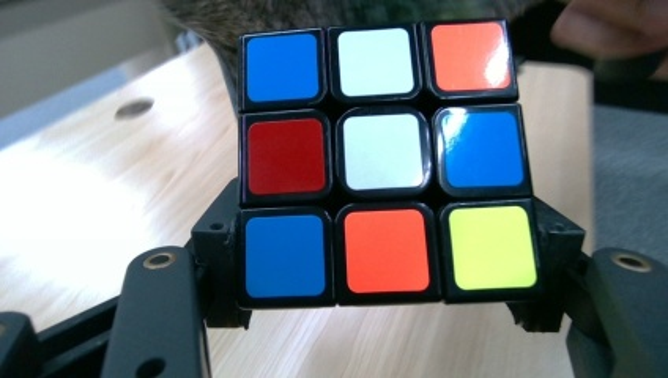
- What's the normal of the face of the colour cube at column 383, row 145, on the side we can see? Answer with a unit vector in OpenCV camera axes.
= x=-0.07, y=-0.14, z=-0.99
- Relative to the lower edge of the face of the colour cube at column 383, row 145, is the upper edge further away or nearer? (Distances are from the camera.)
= Further away
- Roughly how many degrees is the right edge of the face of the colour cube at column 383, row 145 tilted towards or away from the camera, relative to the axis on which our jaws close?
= Towards by 4 deg
